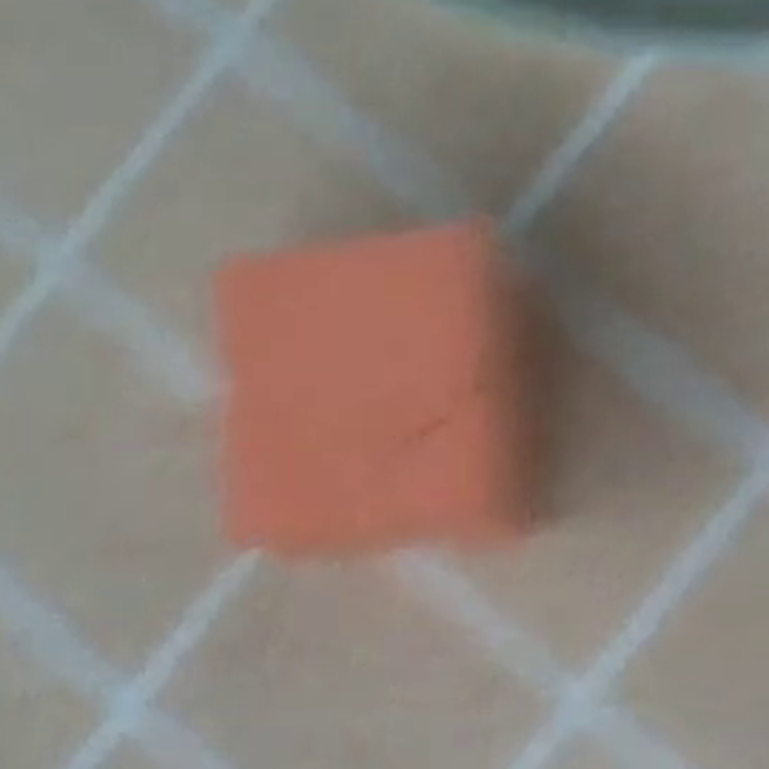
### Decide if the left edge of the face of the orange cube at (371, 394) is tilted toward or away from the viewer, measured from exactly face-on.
Away.

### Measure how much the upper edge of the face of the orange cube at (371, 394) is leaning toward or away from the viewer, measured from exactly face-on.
Away by 6 degrees.

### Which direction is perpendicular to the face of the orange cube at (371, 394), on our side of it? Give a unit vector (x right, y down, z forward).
(-0.20, -0.10, -0.97)

